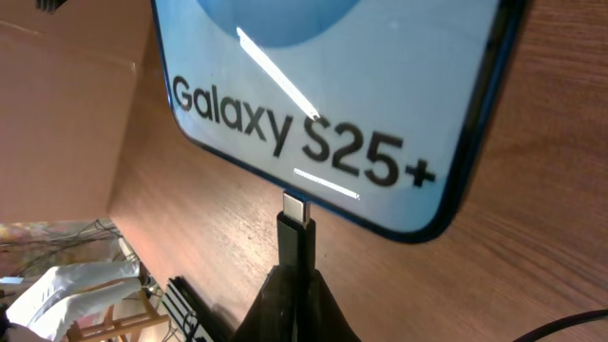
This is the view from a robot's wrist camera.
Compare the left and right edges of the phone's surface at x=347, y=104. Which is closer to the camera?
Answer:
right
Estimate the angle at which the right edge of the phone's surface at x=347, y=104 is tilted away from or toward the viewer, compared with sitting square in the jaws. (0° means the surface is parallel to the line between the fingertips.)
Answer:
toward by 39°
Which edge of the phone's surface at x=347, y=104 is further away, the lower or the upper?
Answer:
lower
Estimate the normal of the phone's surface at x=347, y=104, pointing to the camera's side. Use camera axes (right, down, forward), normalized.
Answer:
[-0.64, 0.31, -0.71]
